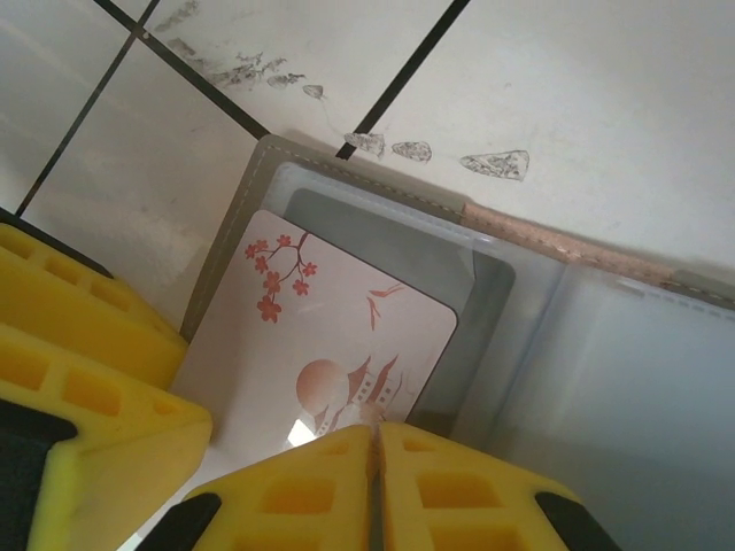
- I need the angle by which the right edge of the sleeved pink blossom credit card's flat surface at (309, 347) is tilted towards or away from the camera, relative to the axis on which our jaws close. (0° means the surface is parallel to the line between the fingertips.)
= towards the camera by 18°
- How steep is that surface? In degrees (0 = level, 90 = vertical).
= 3°
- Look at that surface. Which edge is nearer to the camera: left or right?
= the right edge
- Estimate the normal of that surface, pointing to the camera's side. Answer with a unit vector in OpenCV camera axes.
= x=-0.33, y=-0.14, z=-0.93
